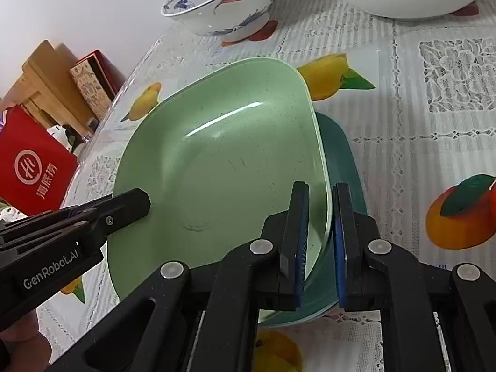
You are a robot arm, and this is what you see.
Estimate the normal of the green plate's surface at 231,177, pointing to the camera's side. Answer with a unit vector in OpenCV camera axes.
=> (-0.55, -0.32, -0.77)
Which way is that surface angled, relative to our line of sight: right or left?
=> left
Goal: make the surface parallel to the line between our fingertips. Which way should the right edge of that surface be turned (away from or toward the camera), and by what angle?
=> turn it 21° away from the camera
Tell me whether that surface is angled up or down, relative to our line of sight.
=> up
